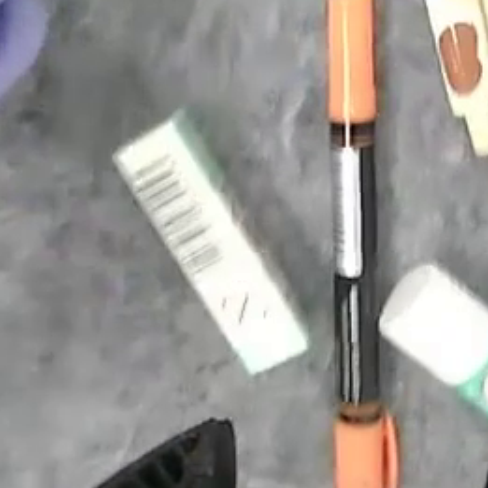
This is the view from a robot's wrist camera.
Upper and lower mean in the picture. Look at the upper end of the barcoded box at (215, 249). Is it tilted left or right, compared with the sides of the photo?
left

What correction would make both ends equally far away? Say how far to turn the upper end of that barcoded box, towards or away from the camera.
turn it away from the camera by 11 deg

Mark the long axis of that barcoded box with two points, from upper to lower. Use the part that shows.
(145, 129) and (281, 364)

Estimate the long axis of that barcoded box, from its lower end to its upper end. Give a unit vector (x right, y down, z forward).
(-0.48, -0.85, -0.20)

